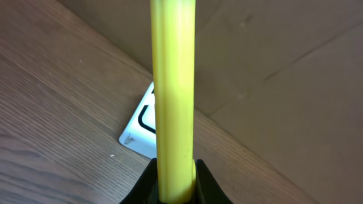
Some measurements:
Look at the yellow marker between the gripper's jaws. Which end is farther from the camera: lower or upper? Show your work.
Ends: upper x=172, y=0; lower x=177, y=203
Axis, lower to upper (right, down, forward): [-0.02, -0.98, -0.19]
Result: the lower end
